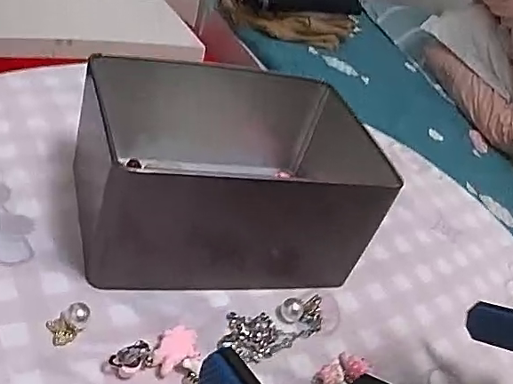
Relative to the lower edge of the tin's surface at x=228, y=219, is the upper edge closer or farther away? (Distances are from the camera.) closer
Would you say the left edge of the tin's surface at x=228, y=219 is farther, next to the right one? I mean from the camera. nope
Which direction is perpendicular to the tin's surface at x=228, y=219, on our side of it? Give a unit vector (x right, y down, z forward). (0.32, 0.66, -0.68)
